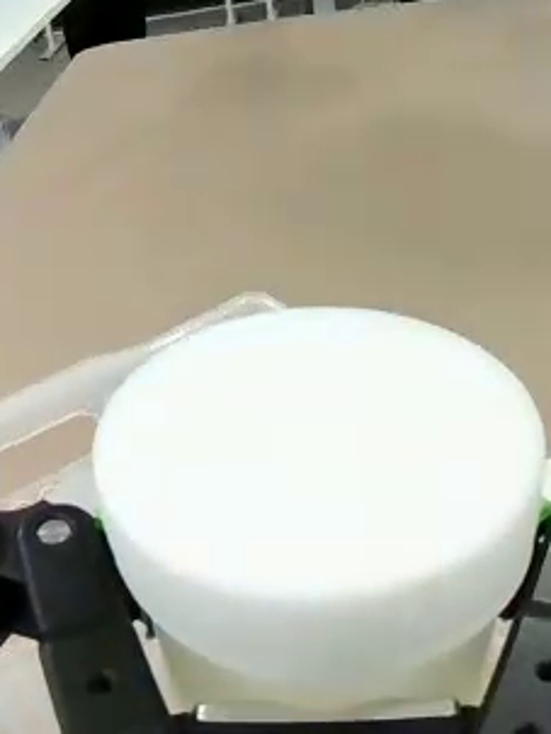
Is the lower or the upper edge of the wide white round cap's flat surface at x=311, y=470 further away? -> upper
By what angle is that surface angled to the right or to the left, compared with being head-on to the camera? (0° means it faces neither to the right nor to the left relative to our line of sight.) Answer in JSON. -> {"direction": "left", "degrees": 7}
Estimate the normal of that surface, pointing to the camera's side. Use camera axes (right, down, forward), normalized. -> [-0.11, -0.75, -0.65]
